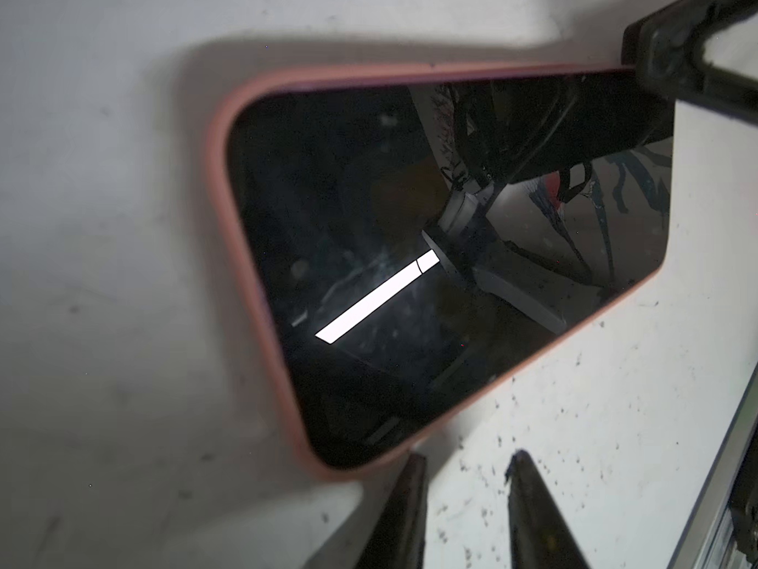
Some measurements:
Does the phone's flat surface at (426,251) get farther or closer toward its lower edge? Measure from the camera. farther
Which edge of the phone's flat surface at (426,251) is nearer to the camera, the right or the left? the left edge
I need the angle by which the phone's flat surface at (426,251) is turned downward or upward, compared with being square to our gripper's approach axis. 15° upward
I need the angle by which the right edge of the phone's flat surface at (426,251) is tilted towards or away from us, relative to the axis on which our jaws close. 37° away from us
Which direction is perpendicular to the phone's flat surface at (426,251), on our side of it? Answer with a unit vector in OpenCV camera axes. (0.42, 0.21, -0.88)
